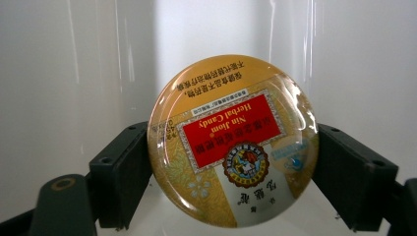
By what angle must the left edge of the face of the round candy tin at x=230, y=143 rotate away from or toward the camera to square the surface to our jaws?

Turn it away from the camera by 2 deg

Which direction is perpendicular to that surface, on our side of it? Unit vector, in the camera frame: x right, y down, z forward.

[0.05, -0.04, -1.00]

